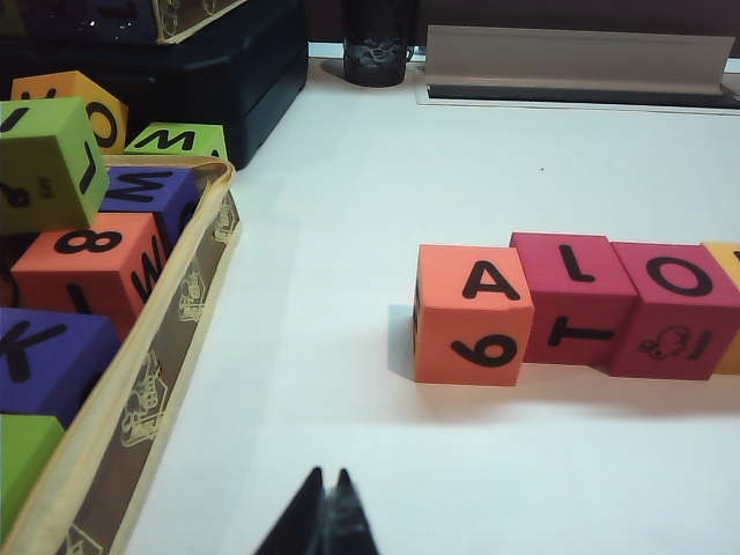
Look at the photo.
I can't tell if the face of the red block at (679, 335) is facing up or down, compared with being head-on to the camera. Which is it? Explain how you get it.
Normal (right, down, forward): [-0.06, 0.59, -0.80]
Result: down
